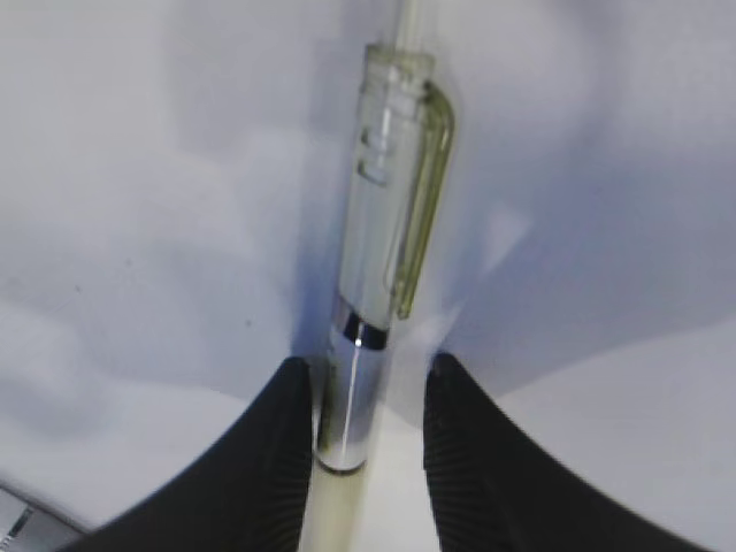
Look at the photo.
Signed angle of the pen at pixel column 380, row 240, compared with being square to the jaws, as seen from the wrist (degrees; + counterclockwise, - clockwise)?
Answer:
-9
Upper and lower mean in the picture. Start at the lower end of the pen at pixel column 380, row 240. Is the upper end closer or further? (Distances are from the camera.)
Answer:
closer
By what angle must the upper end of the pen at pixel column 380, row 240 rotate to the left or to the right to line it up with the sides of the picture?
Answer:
turn it left by 10°
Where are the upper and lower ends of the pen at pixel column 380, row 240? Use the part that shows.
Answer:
column 424, row 2 and column 337, row 473
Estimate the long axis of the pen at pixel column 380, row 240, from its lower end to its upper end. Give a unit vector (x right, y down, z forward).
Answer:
(0.16, -0.87, -0.47)
